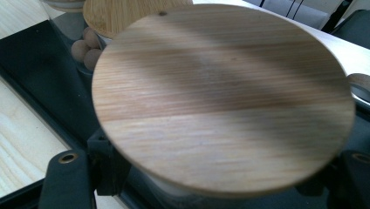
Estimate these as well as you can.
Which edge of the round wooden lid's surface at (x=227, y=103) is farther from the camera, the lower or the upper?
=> the upper edge
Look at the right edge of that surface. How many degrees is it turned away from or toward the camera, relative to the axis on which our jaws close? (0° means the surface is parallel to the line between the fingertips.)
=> toward the camera by 1 degree
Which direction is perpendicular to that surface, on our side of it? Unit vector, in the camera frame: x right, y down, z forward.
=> (0.00, -0.57, -0.82)
